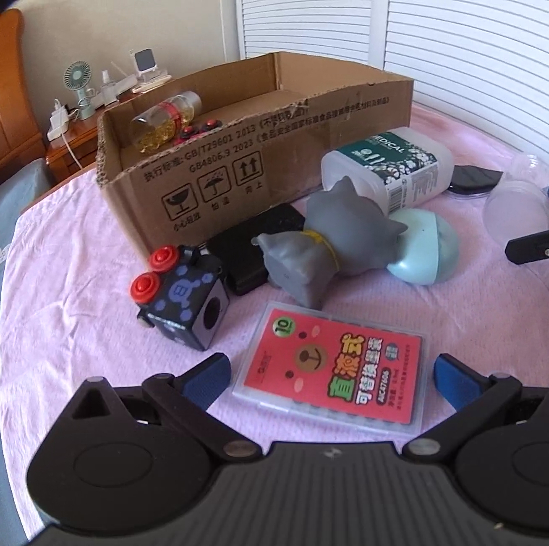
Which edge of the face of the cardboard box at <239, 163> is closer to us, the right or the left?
left
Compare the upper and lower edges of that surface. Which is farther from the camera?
lower
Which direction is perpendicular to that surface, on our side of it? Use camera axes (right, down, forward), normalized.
[0.53, 0.59, -0.61]
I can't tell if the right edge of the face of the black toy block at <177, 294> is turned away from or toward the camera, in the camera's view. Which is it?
toward
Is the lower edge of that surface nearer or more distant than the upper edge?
nearer
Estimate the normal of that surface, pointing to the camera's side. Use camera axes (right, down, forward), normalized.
[-0.13, -0.61, -0.78]
